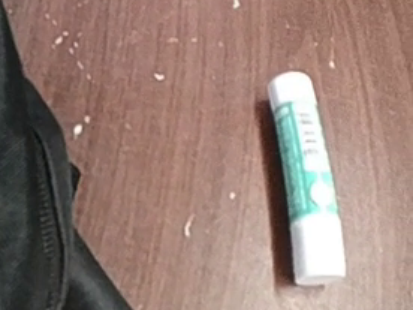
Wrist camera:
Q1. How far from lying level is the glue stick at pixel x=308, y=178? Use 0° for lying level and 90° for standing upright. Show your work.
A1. Ends: upper x=285, y=72; lower x=321, y=285
Axis, lower to upper (right, down, forward): x=-0.11, y=-0.91, z=0.41
Up: x=0.18, y=-0.46, z=-0.87
Result: 2 degrees

